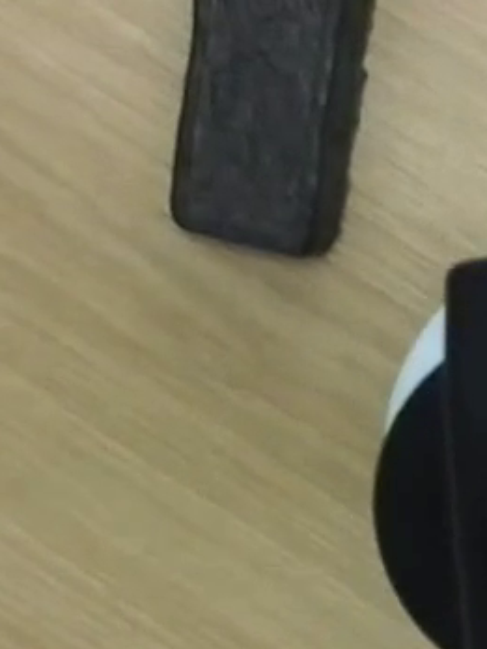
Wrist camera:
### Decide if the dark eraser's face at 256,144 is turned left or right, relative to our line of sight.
left

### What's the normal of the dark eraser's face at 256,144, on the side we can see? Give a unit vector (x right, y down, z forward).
(-0.36, 0.10, -0.93)

